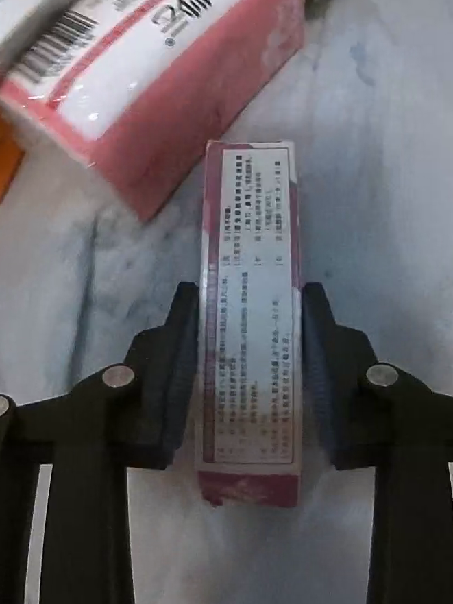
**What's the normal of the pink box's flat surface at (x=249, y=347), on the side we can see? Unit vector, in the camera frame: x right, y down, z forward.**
x=-0.09, y=-0.16, z=-0.98

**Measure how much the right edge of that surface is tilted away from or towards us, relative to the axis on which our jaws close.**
towards by 3 deg

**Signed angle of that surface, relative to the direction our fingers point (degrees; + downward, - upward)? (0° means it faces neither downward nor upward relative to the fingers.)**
-40

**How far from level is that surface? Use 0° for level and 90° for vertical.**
2 deg

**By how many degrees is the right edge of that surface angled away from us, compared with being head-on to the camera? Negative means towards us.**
-2

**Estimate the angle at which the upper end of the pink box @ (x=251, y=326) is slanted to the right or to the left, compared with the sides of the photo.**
0 deg

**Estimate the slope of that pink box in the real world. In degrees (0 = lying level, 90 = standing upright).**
1 deg

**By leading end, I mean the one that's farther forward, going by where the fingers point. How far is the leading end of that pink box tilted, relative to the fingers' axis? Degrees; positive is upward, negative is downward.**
49

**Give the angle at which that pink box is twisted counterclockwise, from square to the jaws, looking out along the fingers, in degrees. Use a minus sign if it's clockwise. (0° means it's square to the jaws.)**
0

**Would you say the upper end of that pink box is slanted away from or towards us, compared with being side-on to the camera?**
away

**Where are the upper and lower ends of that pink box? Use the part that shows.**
(x=251, y=142) and (x=251, y=507)

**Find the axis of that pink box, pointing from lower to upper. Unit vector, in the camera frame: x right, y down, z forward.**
x=0.02, y=-0.98, z=0.18

